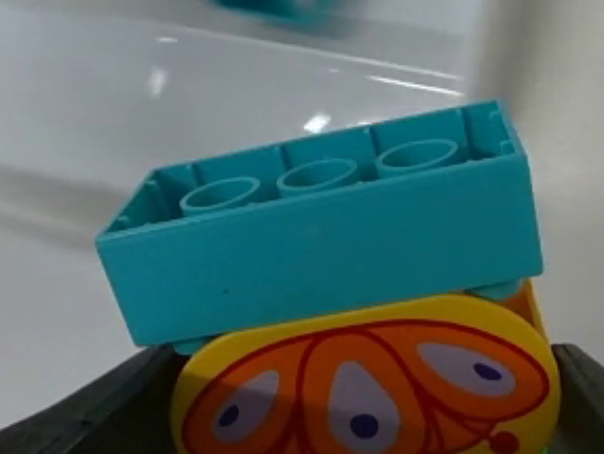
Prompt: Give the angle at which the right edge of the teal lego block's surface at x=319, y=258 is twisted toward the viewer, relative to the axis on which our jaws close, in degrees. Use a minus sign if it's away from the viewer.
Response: 0

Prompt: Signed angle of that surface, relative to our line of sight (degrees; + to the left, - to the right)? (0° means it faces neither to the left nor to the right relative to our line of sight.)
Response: 6

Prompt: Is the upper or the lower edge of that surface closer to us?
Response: upper

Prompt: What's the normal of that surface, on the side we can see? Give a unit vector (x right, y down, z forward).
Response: [-0.11, 0.39, -0.91]

